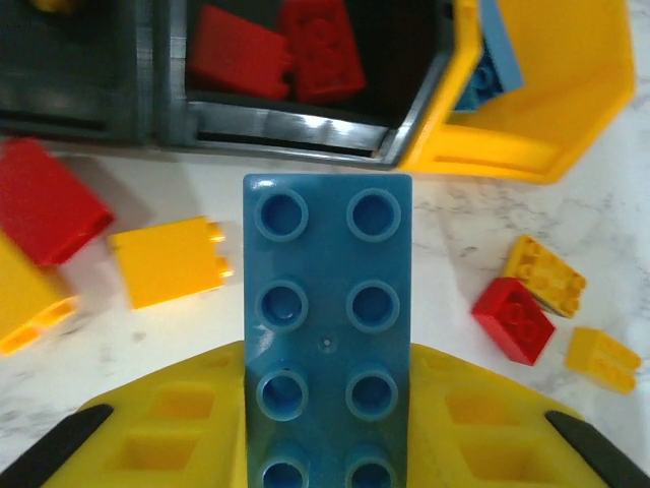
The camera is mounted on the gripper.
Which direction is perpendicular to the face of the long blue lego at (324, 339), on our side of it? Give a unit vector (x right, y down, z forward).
x=0.00, y=0.10, z=-0.99
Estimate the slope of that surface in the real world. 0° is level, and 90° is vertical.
24 degrees.
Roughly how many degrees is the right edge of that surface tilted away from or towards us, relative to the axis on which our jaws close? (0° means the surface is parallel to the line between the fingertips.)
Away by 1 degree.
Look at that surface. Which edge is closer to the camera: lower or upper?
Upper.
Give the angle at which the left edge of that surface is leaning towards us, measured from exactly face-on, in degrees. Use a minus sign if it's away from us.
0
